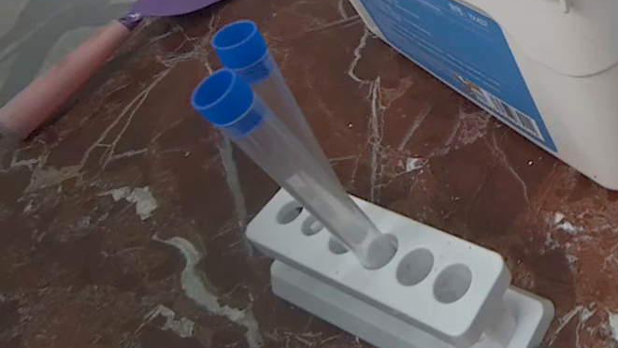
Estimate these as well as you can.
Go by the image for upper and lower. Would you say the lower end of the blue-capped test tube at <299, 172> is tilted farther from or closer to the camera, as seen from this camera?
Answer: Farther from the camera.
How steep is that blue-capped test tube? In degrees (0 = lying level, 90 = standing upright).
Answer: 86 degrees.
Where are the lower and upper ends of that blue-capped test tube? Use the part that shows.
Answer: <386, 262> and <207, 78>
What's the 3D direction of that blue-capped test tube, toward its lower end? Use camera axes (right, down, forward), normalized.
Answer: x=0.50, y=0.54, z=0.67
